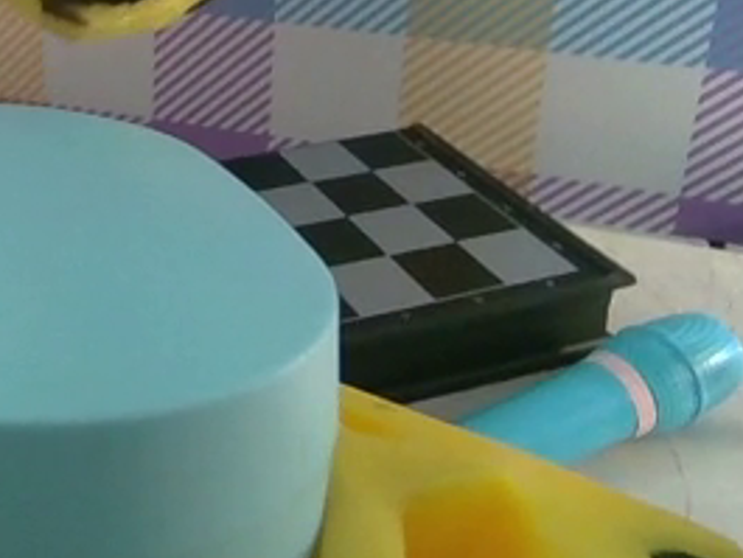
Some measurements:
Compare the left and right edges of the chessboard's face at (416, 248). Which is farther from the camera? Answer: The right edge.
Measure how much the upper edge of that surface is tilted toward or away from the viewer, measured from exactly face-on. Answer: 58 deg away from the viewer.
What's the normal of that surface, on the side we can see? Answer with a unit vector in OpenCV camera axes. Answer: (0.10, -0.83, -0.55)
